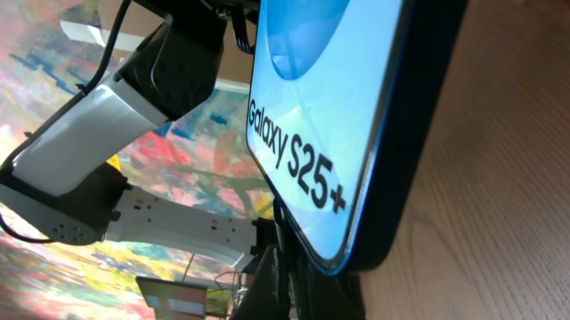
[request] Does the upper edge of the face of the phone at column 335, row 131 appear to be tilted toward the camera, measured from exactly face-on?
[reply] No
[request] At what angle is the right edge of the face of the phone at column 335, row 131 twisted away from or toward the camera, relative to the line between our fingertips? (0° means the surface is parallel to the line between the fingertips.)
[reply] 70 degrees toward the camera
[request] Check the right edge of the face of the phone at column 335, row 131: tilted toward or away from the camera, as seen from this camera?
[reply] Toward the camera
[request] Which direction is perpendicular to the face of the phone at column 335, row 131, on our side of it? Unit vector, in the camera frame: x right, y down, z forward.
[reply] [-0.94, -0.08, -0.34]
